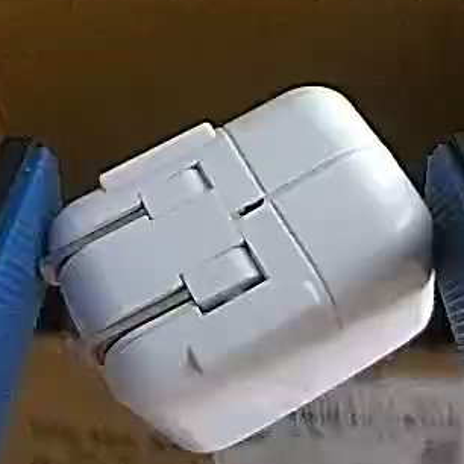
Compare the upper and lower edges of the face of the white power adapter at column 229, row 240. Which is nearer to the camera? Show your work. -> Normal (right, down, forward): x=-0.15, y=-0.27, z=-0.95
Result: lower
